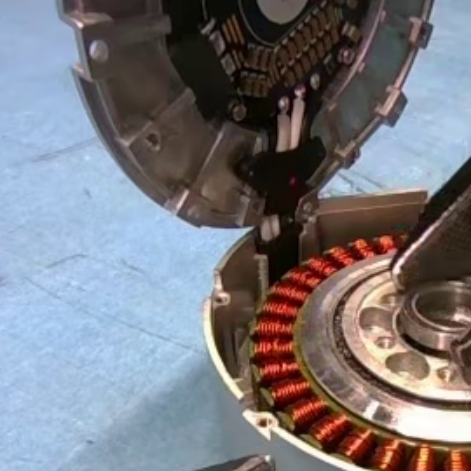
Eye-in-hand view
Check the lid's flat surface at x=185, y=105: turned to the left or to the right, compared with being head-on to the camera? right
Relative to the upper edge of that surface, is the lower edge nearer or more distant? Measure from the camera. more distant
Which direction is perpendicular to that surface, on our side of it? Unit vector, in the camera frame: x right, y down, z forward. (0.76, 0.28, -0.59)
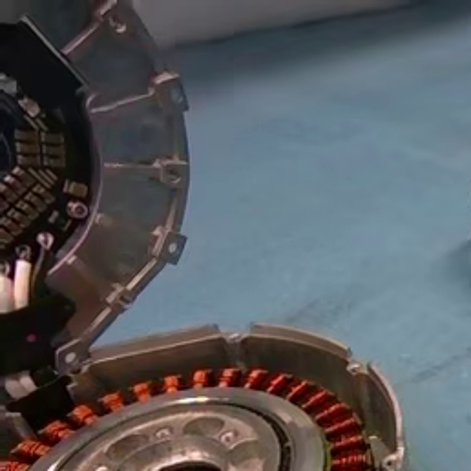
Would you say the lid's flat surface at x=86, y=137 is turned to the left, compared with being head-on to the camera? no
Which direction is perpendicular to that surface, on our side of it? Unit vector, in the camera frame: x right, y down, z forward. (0.44, 0.35, -0.83)
